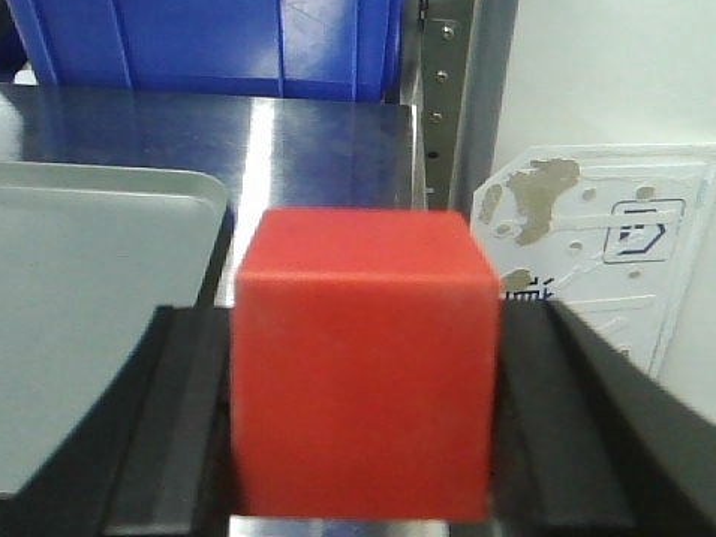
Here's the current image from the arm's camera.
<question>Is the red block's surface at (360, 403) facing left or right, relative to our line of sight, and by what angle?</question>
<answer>Right by 5°</answer>
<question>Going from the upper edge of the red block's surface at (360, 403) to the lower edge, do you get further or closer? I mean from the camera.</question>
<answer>Further</answer>
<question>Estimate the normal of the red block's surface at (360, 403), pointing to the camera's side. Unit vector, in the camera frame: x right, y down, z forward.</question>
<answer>x=0.08, y=0.34, z=-0.94</answer>
